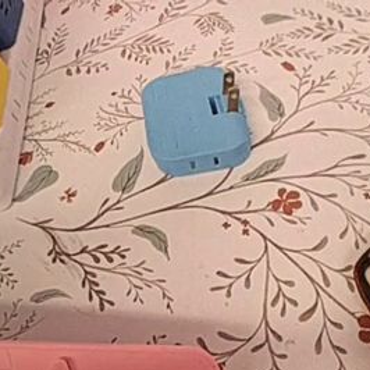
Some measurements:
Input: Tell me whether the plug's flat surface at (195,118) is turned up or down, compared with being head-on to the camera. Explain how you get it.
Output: Normal (right, down, forward): (-0.19, -0.55, -0.81)
Result: up
